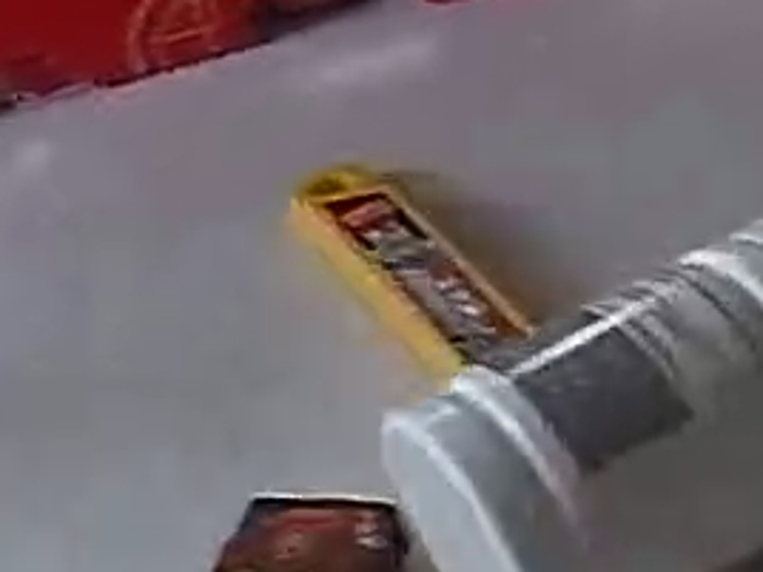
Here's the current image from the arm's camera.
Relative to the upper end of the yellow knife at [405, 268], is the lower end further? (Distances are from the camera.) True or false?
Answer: false
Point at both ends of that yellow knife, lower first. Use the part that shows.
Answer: [497, 366] and [311, 172]
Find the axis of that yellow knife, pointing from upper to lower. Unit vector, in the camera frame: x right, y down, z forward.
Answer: [0.38, 0.43, -0.82]
